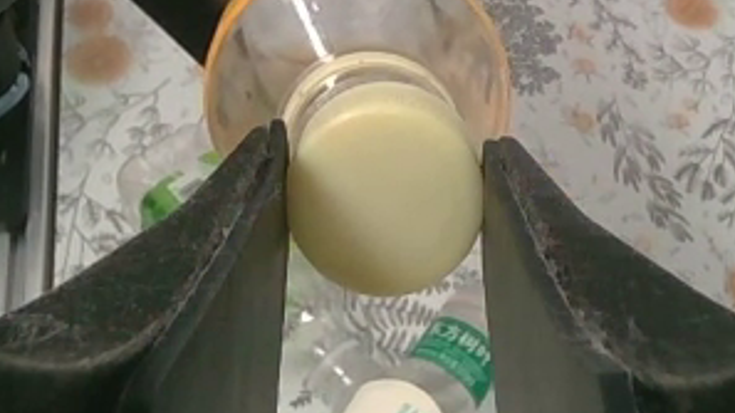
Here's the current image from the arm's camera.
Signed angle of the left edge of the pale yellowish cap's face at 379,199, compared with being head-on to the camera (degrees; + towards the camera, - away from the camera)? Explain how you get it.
Normal (right, down, forward): [-0.01, 0.40, -0.92]
Result: 0

